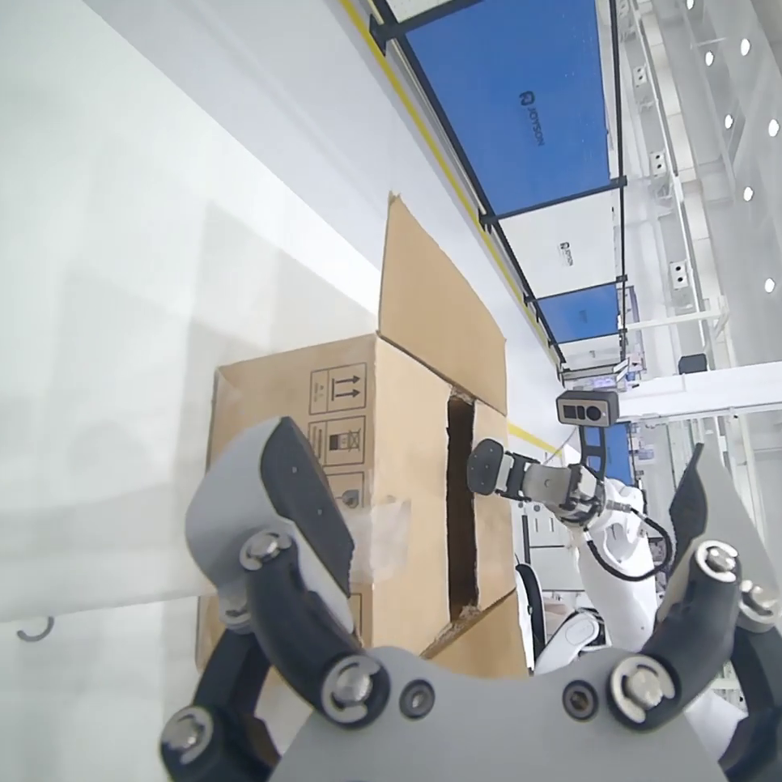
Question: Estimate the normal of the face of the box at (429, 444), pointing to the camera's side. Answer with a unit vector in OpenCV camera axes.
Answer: (0.83, -0.12, -0.55)

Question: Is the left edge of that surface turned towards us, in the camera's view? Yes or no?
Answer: yes

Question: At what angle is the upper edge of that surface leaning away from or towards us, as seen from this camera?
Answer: 8 deg away

